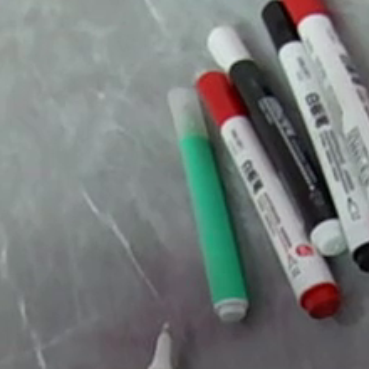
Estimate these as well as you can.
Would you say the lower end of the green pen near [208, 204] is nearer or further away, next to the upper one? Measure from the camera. Nearer
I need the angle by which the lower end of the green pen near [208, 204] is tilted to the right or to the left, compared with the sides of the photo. Right by 13 deg
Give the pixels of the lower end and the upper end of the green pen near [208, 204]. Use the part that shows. [233, 322] and [181, 88]
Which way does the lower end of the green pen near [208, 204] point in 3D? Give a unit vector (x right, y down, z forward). x=0.15, y=0.80, z=-0.58
